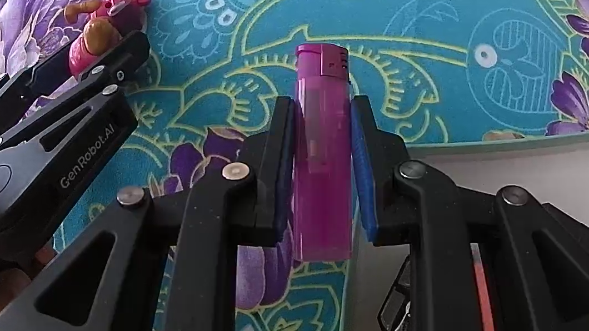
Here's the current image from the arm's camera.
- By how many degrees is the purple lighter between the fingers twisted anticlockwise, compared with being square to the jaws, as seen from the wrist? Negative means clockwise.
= -1
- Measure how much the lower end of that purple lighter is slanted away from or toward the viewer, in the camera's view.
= 4° toward
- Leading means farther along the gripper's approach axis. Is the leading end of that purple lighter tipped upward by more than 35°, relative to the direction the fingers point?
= yes
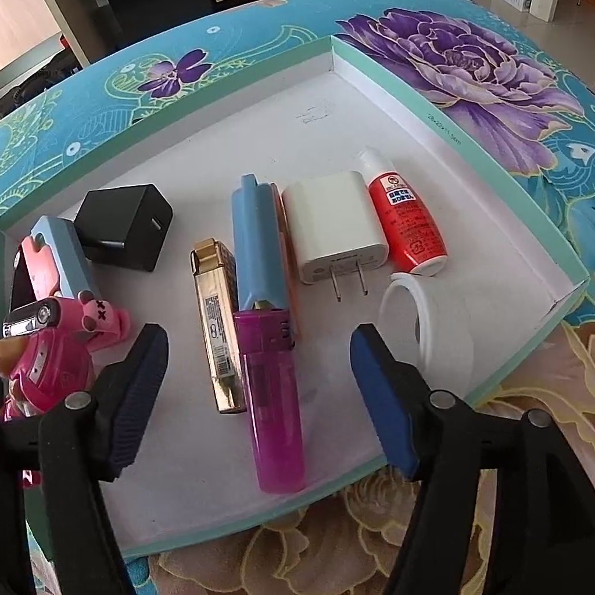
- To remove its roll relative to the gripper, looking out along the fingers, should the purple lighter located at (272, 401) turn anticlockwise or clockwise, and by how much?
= turn it 8° clockwise
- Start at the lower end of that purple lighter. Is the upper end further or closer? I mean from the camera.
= closer
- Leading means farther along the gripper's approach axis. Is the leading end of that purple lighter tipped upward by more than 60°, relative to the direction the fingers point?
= yes
